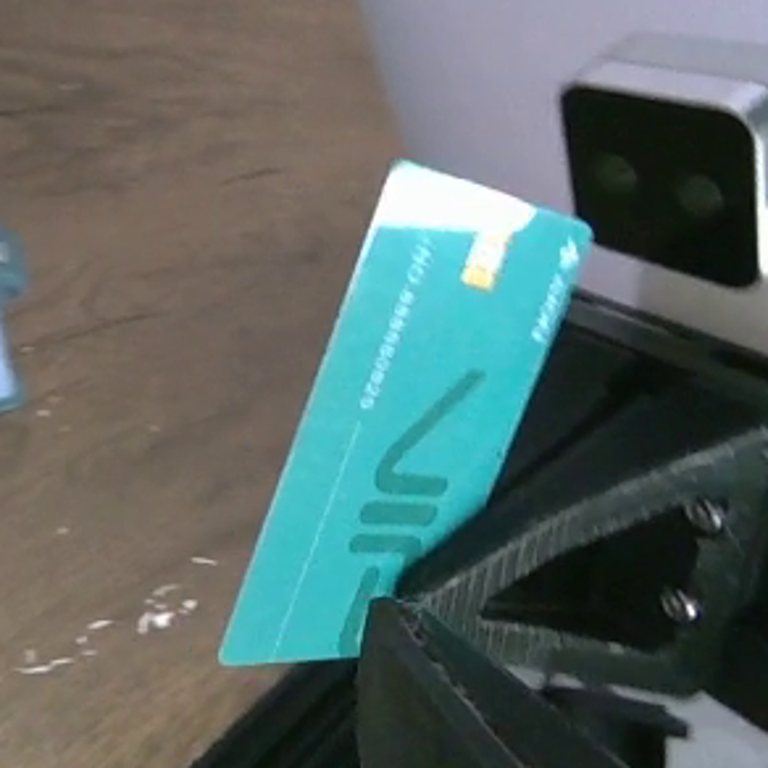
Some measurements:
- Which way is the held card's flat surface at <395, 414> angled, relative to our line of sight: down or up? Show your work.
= Normal (right, down, forward): (0.68, 0.37, -0.63)
Result: down
